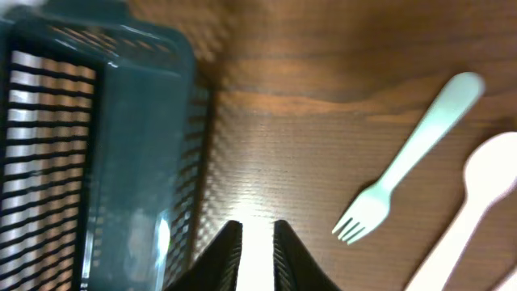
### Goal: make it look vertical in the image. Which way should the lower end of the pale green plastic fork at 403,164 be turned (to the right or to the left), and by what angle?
Turn it to the right by 38°.

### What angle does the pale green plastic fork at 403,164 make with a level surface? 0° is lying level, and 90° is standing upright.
3°.

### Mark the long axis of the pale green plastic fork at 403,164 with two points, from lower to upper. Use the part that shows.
342,241 and 474,73

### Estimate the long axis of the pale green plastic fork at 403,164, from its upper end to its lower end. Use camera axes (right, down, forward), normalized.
[-0.57, 0.81, 0.12]

